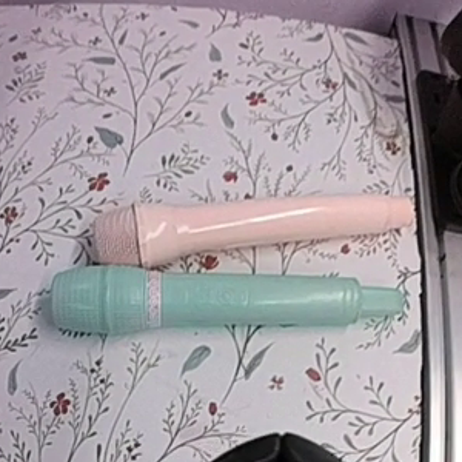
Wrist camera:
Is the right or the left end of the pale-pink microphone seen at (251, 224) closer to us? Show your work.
Ends: right (414, 212); left (89, 245)
Axis, left to right (right, down, forward): x=0.96, y=-0.11, z=0.27
Result: Left.
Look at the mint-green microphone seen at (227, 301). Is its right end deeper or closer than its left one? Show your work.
Ends: right (404, 306); left (51, 300)
Axis, left to right (right, down, forward): x=0.99, y=0.04, z=0.16
Result: Deeper.
